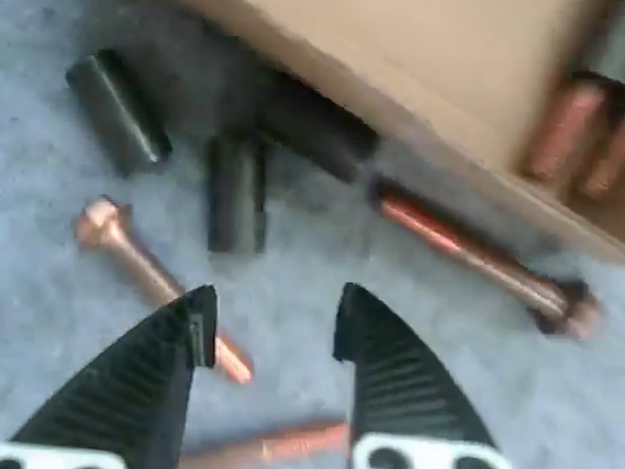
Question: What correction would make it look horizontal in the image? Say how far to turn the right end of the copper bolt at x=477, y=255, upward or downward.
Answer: turn it up by 32 degrees

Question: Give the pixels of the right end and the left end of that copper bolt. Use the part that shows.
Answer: x=594, y=329 and x=378, y=193

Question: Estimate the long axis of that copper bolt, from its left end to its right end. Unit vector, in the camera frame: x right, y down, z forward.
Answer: x=0.84, y=0.54, z=0.04

